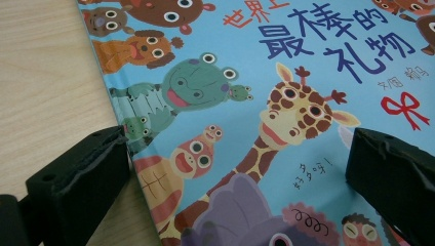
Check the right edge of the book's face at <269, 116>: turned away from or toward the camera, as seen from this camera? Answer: Away from the camera.
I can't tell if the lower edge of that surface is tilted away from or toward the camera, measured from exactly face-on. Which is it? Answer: Toward the camera.
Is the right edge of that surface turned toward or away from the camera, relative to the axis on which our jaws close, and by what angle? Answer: 6 degrees away from the camera.
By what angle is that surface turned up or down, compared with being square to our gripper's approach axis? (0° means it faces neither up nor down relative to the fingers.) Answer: 44 degrees up.
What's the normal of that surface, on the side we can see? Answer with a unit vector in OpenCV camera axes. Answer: [0.10, -0.45, -0.89]
